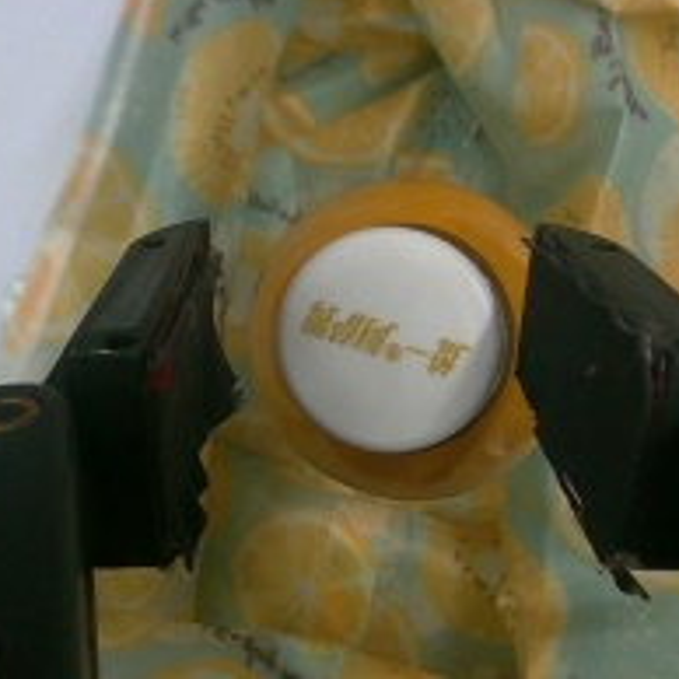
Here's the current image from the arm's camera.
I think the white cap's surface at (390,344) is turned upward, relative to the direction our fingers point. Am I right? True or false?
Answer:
True
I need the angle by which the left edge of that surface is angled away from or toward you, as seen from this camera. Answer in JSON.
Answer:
{"direction": "away", "degrees": 3}
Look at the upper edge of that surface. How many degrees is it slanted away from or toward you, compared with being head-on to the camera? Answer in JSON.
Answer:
{"direction": "toward", "degrees": 2}
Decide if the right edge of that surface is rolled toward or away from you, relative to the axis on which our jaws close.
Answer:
Toward
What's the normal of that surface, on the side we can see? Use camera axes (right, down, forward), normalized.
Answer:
x=-0.12, y=0.04, z=-0.99
